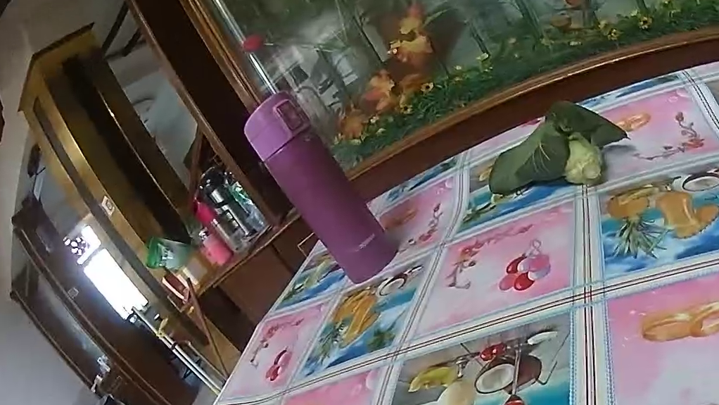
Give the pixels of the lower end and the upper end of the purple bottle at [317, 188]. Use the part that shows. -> [380, 271] and [258, 105]
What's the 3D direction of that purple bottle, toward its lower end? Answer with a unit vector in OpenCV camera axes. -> [0.58, 0.79, 0.21]
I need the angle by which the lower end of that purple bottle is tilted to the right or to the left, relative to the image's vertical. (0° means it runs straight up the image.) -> To the right by 36 deg
